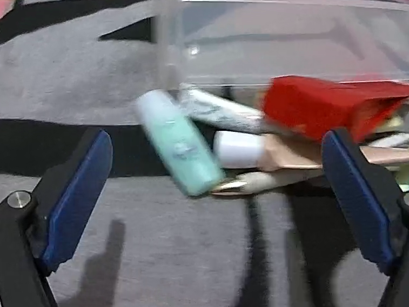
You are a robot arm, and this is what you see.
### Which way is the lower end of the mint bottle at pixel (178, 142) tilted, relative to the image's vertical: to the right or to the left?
right

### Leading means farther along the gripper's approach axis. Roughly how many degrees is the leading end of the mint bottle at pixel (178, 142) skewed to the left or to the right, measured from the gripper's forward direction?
left by 35 degrees

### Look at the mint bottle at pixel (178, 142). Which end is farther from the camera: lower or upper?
upper

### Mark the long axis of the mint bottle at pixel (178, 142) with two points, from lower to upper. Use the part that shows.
(210, 192) and (148, 91)

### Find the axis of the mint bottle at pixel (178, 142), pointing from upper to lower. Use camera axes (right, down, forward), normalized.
[0.51, 0.77, -0.39]

